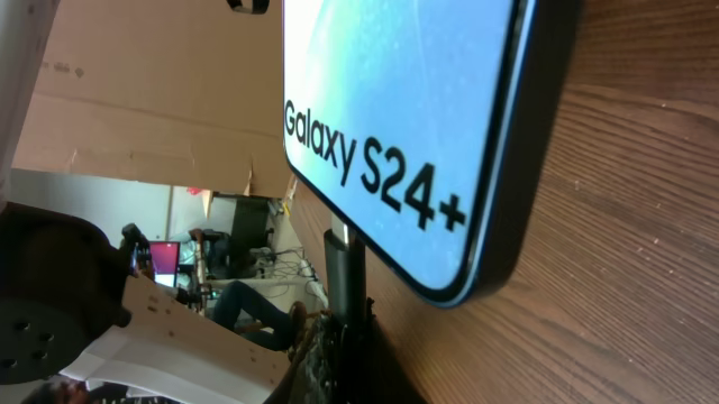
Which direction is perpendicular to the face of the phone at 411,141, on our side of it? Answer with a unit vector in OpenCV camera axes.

x=-0.88, y=0.07, z=-0.48

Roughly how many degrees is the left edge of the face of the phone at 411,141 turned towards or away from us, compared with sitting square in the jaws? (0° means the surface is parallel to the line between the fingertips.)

away by 61 degrees

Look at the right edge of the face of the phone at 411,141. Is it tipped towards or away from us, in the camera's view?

towards

